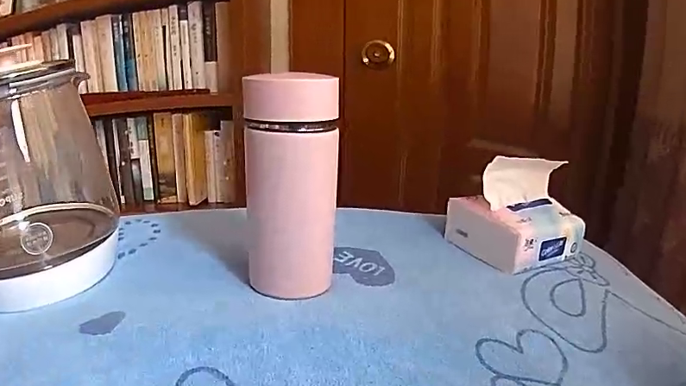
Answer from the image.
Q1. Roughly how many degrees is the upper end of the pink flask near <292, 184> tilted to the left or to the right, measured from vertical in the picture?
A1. 2 deg right.

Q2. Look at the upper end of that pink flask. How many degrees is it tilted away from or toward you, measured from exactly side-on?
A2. 15 deg toward.

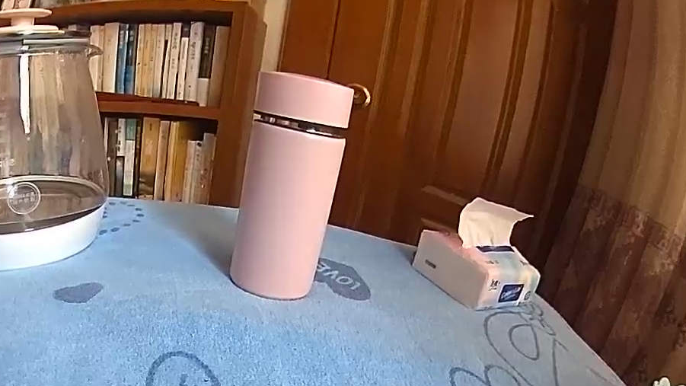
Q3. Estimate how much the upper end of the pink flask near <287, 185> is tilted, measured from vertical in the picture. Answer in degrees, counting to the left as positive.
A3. -13

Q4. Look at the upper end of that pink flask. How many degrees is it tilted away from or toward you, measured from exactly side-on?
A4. 13 deg toward.

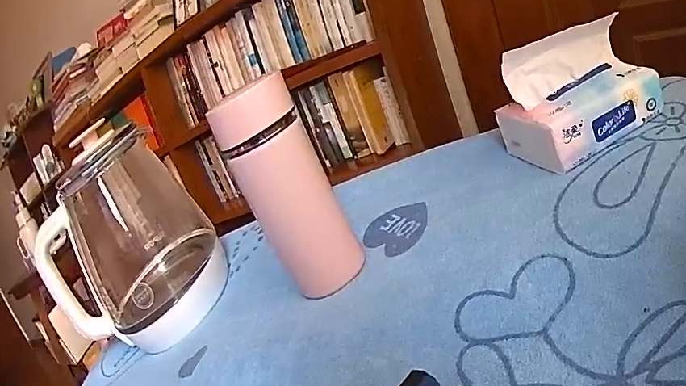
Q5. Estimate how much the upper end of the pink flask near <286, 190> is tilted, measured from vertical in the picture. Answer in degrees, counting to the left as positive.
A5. 25

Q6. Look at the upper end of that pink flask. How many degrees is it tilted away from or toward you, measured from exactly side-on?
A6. 16 deg toward.

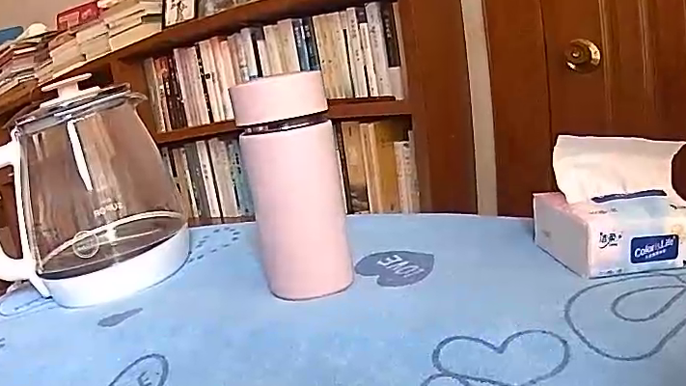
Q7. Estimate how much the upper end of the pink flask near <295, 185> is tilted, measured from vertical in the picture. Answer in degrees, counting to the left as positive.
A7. 10

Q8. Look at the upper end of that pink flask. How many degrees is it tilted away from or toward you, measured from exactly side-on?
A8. 12 deg toward.

